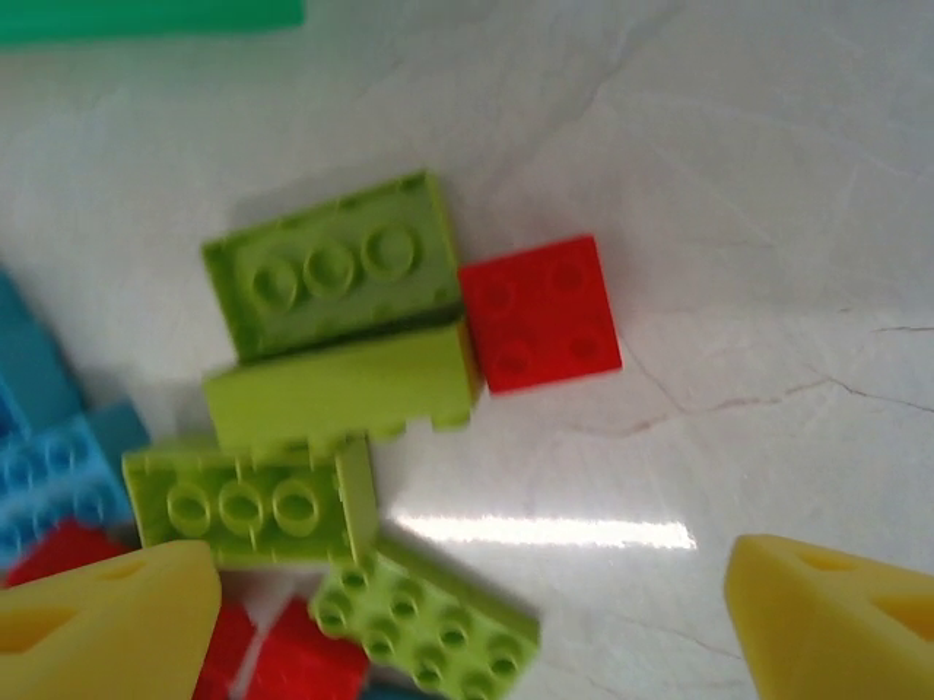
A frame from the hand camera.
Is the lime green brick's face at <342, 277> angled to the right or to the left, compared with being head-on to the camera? Left.
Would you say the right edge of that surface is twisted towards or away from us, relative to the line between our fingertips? Towards.
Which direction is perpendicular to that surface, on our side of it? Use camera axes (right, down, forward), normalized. (-0.19, 0.17, -0.97)
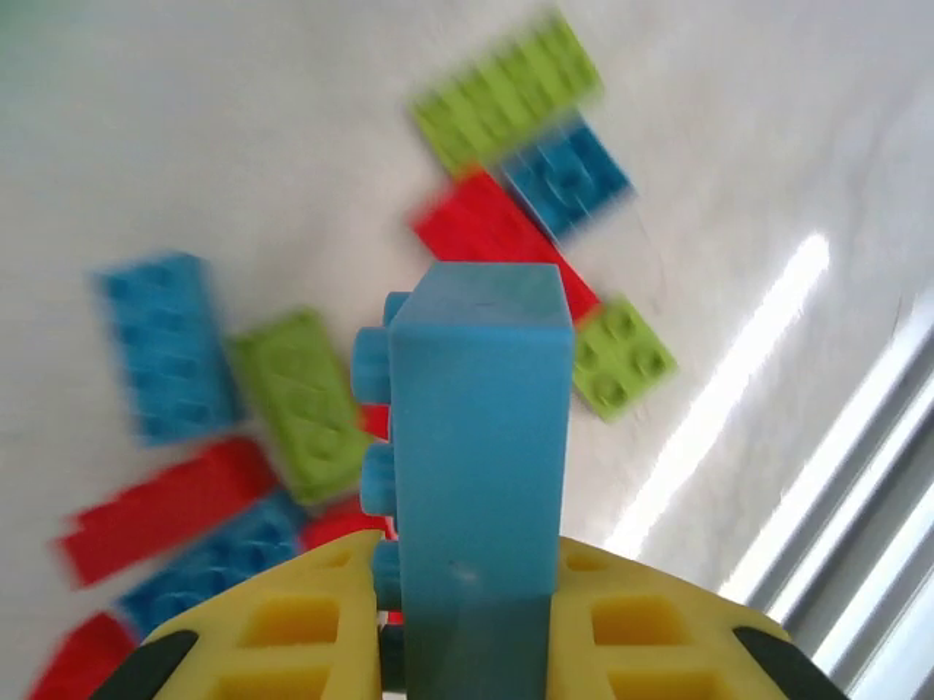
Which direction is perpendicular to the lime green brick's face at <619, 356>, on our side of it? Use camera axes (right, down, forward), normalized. (-0.03, 0.00, -1.00)
